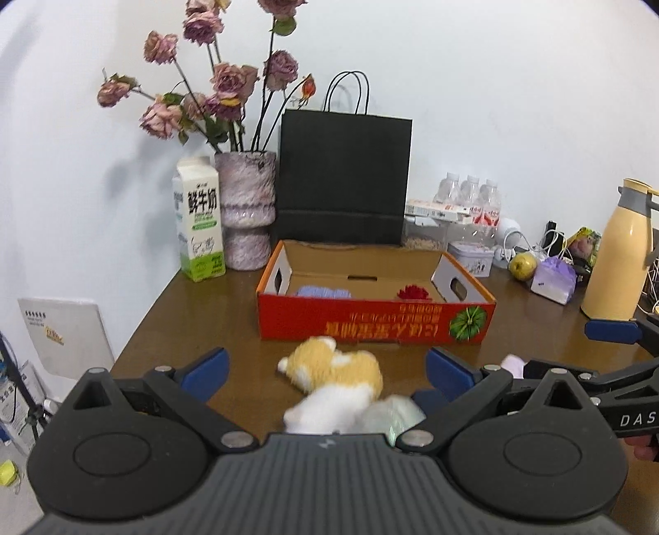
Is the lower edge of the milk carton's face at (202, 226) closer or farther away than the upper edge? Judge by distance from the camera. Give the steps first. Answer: Normal (right, down, forward): (0.71, 0.29, -0.65)
Result: Farther away.
